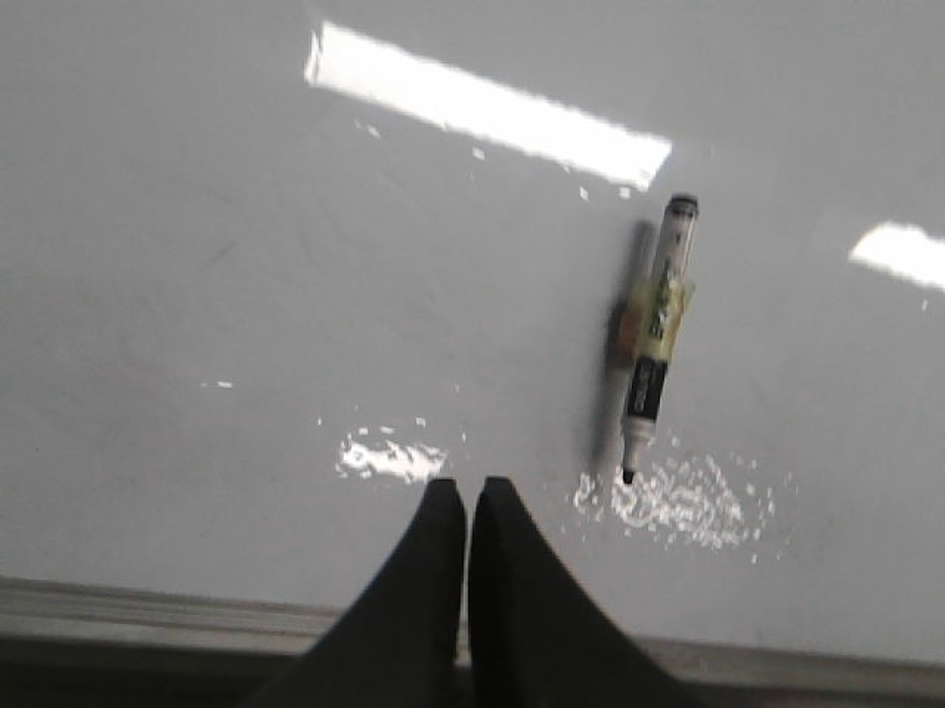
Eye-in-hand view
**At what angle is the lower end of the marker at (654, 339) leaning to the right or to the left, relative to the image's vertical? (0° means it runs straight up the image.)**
left by 11°

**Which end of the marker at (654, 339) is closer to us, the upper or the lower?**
lower

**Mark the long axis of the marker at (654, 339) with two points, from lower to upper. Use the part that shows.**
(627, 483) and (682, 194)

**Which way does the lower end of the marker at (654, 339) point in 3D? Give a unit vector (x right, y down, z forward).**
x=-0.23, y=0.96, z=-0.15

